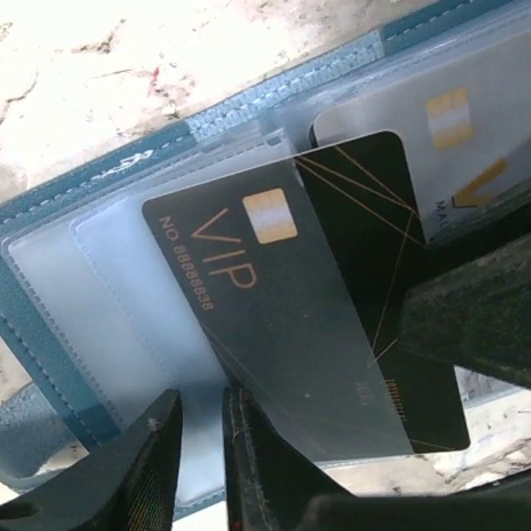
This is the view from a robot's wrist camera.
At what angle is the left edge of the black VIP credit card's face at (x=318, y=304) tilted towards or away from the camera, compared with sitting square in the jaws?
Away by 10 deg

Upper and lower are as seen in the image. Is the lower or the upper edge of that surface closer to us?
Upper

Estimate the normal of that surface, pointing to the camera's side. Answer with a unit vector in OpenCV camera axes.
(-0.11, 0.49, -0.87)

